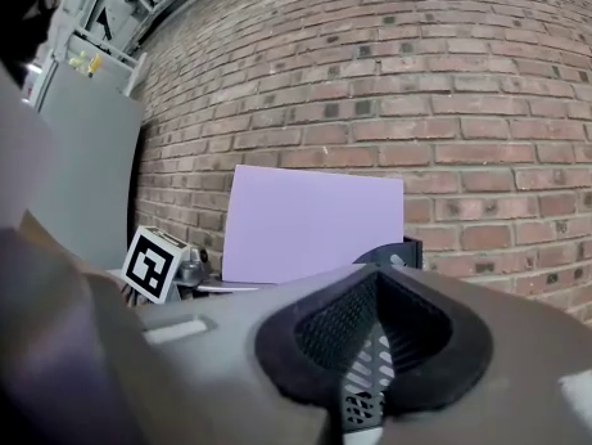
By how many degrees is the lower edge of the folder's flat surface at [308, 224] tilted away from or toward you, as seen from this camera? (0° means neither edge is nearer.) 0°.
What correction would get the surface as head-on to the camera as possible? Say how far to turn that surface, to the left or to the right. 0°.
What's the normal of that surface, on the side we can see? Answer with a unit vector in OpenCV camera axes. (-0.06, -0.01, -1.00)
